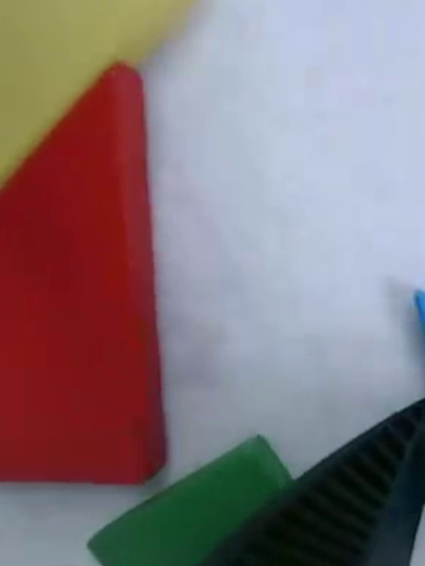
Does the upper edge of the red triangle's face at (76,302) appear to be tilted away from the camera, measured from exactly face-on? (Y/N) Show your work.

Normal (right, down, forward): (-0.34, 0.18, -0.92)
Result: N

